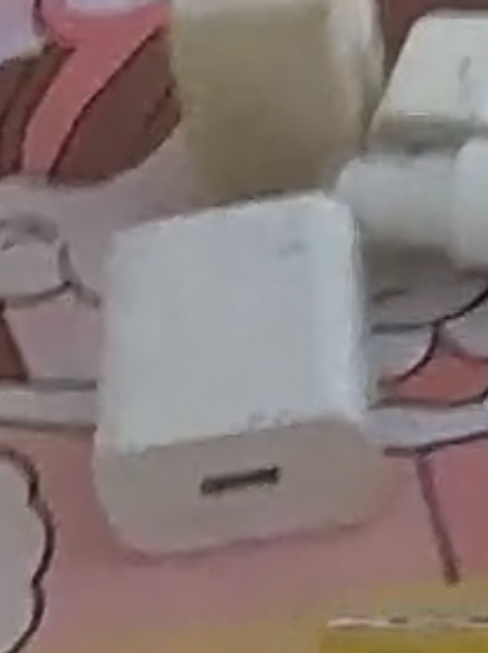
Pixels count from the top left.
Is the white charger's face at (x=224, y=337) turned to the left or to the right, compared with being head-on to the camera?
Left.

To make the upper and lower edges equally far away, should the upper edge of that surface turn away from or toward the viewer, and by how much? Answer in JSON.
{"turn": "toward", "degrees": 41}

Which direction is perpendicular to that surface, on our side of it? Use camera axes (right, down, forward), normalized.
x=-0.22, y=-0.64, z=-0.74

